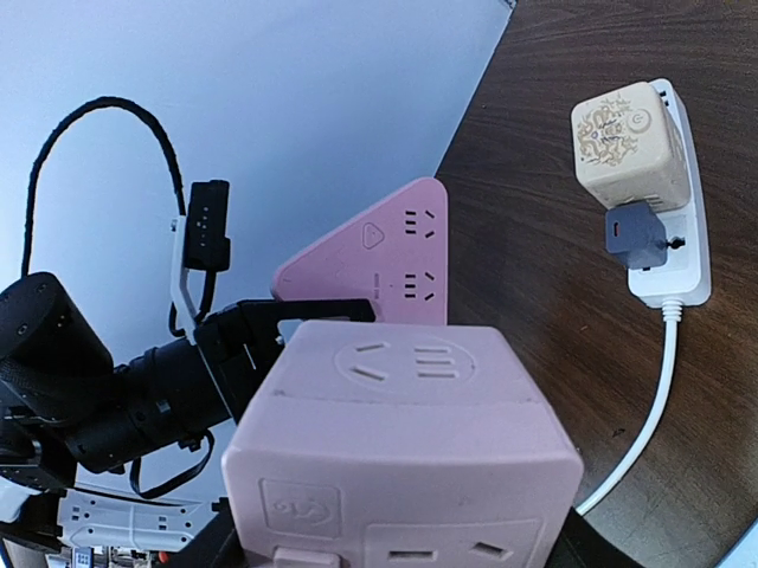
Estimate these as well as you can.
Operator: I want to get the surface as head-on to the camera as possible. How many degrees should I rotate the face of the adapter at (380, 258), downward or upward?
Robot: turn it 3° downward
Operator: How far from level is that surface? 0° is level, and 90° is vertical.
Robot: 81°
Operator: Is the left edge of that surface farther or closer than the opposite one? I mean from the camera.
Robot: closer
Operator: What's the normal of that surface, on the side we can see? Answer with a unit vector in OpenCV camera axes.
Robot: x=0.38, y=0.00, z=-0.93
